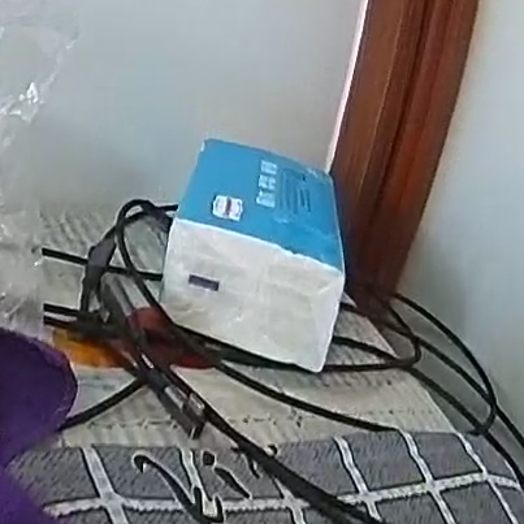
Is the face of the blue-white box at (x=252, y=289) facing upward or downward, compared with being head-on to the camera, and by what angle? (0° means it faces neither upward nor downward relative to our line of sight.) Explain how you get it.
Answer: Normal (right, down, forward): x=-0.05, y=0.34, z=-0.94
Result: Downward by 22°
